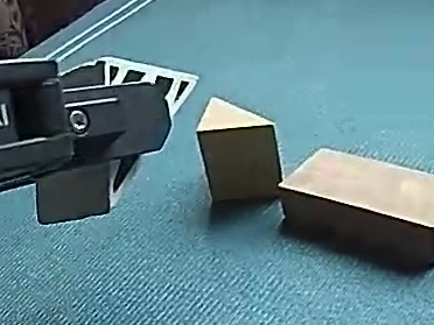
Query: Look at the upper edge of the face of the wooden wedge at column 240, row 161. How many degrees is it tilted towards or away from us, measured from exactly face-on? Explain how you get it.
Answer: Normal (right, down, forward): [-0.25, 0.52, -0.82]
Result: 32° towards
